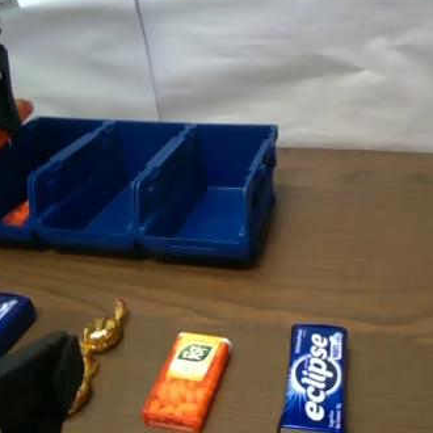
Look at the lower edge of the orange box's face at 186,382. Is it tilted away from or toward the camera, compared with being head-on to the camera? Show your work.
Normal (right, down, forward): [-0.11, -0.84, -0.54]
Result: toward the camera
